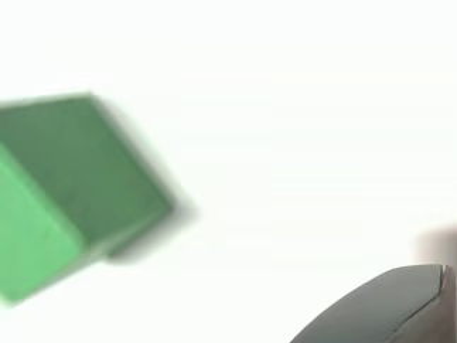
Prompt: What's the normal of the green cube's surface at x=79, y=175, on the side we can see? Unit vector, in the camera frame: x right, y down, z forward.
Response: [0.70, -0.46, -0.55]

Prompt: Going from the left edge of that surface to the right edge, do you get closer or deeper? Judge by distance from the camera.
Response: deeper

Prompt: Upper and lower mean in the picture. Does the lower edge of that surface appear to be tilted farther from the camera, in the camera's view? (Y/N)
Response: N

